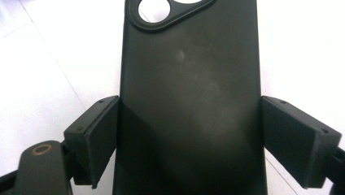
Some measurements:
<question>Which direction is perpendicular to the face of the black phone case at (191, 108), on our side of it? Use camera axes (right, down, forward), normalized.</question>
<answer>[0.04, -0.10, -0.99]</answer>
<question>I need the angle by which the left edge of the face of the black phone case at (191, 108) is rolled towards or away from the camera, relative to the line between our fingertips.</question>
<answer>2° towards</answer>
